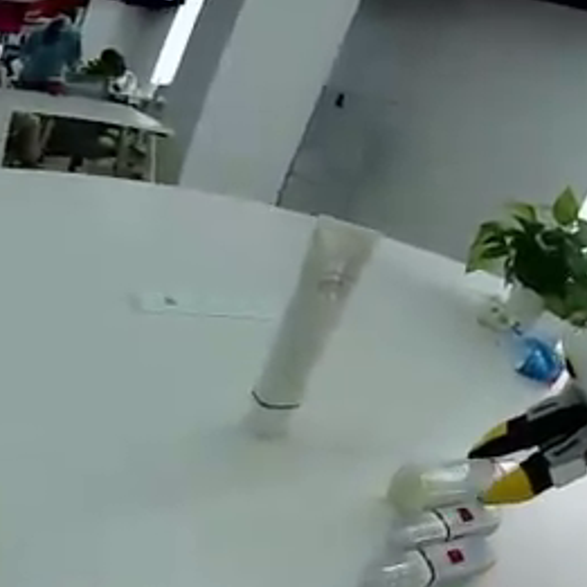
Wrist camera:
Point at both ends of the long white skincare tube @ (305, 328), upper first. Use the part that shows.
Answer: (352, 221) and (258, 435)
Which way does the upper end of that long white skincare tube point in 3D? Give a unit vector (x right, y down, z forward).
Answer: x=0.35, y=-0.87, z=-0.35
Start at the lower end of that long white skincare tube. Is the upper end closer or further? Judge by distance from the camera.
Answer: Closer.
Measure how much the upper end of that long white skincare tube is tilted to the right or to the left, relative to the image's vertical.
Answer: 24° right.
